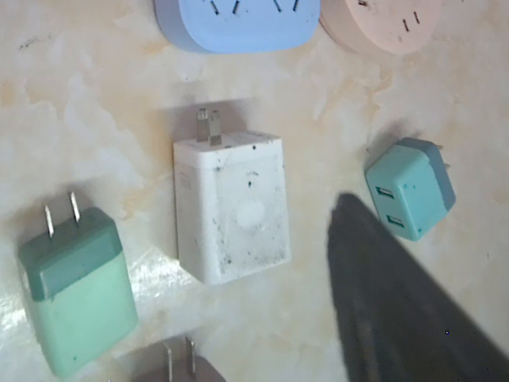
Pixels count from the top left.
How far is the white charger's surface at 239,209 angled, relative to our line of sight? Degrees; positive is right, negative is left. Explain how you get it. Normal (right, down, forward): x=0.60, y=0.19, z=-0.77
Result: 37
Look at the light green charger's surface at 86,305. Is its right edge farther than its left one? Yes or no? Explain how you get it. Normal (right, down, forward): x=0.63, y=0.22, z=-0.75
Result: Yes.
